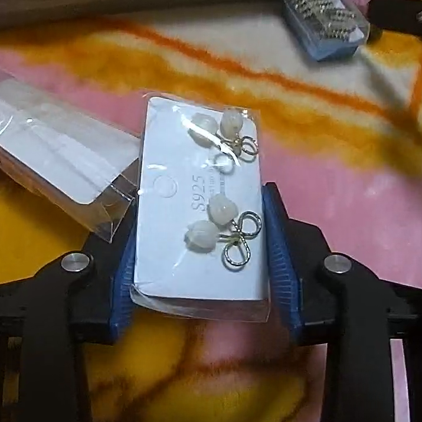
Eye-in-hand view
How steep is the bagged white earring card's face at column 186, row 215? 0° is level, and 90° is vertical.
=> 1 deg
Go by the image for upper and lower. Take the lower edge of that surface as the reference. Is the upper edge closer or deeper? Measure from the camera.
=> deeper
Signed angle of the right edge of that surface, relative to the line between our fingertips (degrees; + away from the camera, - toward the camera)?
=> 10
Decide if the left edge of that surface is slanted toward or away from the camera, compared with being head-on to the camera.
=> toward the camera
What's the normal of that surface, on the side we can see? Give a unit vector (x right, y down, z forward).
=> (0.20, -0.26, -0.95)
